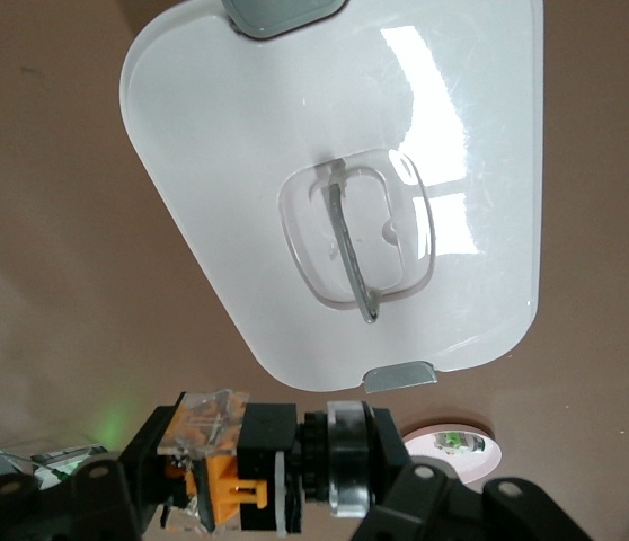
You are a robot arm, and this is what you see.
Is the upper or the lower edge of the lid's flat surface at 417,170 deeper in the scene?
The lower edge

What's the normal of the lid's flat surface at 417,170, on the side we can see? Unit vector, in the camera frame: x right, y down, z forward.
(-0.01, 0.63, -0.77)

